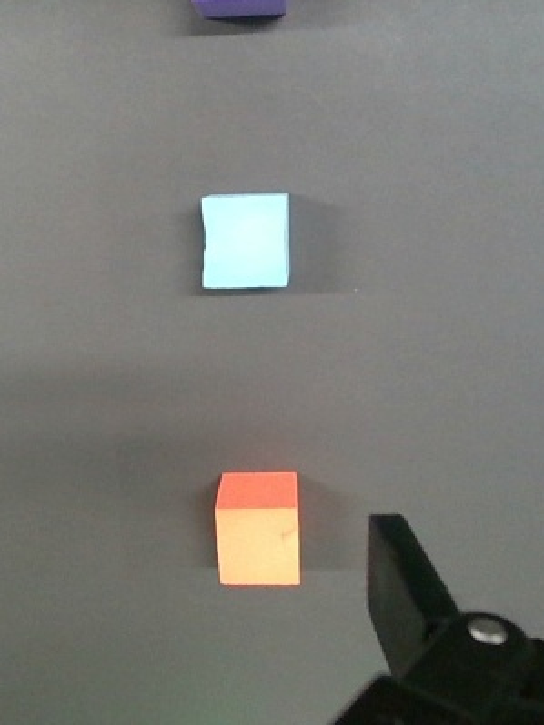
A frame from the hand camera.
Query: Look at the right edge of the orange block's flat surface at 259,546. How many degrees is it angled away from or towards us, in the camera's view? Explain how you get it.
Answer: Normal (right, down, forward): x=-0.02, y=0.25, z=-0.97
Result: 3 degrees towards
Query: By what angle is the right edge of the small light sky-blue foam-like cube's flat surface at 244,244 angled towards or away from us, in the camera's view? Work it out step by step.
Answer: Normal (right, down, forward): x=-0.07, y=0.27, z=-0.96
Result: 6 degrees towards
